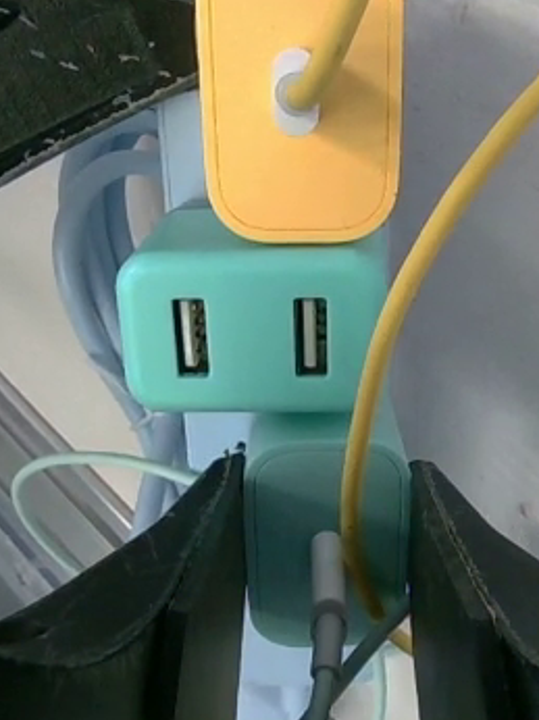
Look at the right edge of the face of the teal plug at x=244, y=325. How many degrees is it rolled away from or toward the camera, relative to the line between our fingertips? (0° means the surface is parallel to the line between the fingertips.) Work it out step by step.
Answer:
Normal (right, down, forward): x=-0.07, y=0.33, z=-0.94
Line between the fingertips: x=1.00, y=0.00, z=-0.08
Result: 0°.
